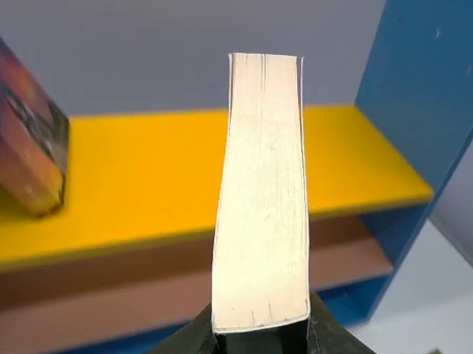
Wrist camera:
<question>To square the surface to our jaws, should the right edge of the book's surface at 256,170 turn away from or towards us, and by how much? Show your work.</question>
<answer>Normal (right, down, forward): [-0.09, -0.62, -0.78]
Line between the fingertips: [0.99, -0.02, -0.12]
Result: Turn it 1 deg towards us.</answer>
